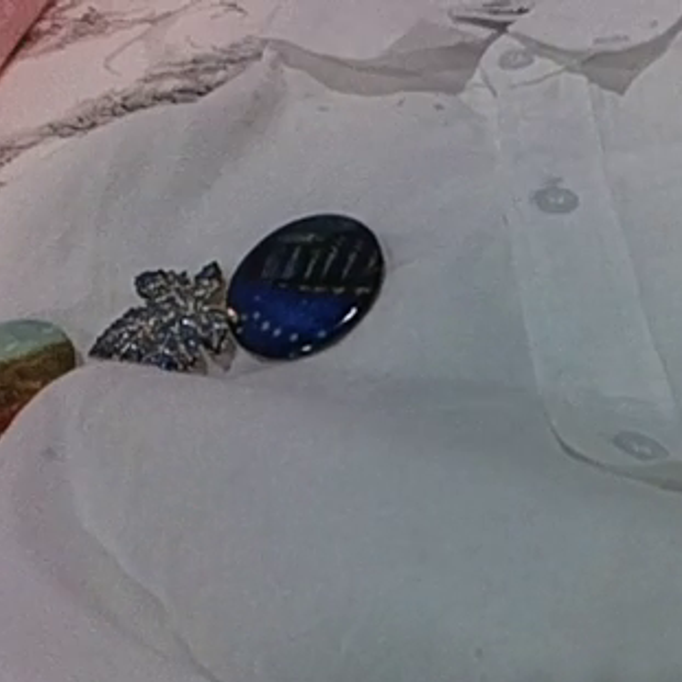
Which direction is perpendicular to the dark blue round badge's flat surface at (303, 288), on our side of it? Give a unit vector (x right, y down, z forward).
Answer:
[-0.31, -0.53, -0.79]
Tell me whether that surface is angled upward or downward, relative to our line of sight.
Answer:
Upward.
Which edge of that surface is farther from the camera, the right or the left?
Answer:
The left edge.
